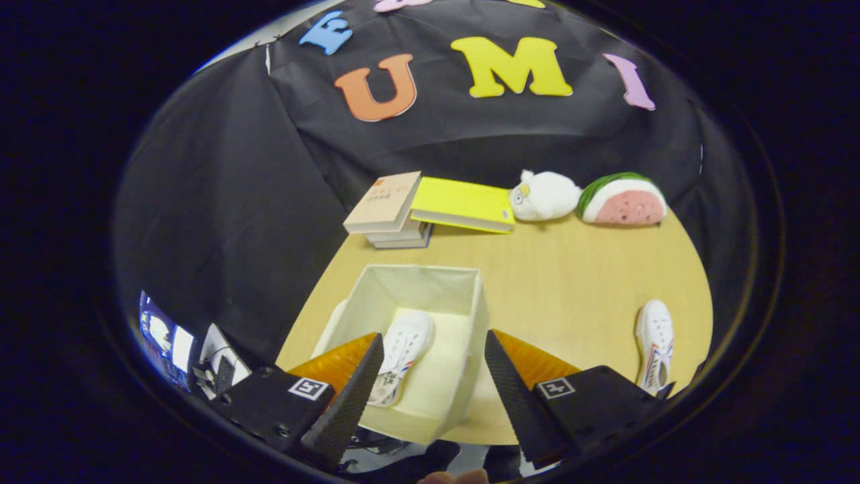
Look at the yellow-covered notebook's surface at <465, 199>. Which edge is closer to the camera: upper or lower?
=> lower
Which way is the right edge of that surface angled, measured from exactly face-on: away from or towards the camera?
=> away
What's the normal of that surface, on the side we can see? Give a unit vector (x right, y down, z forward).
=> [0.09, -0.64, -0.76]
